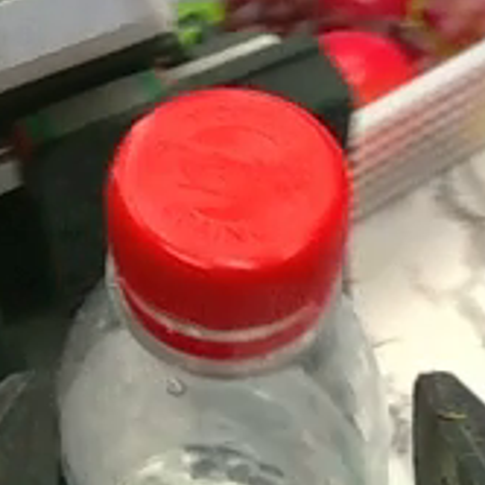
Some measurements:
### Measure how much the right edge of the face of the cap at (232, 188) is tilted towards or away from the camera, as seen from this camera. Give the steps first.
Normal (right, down, forward): (0.03, -0.58, -0.81)
Result: away from the camera by 2 degrees

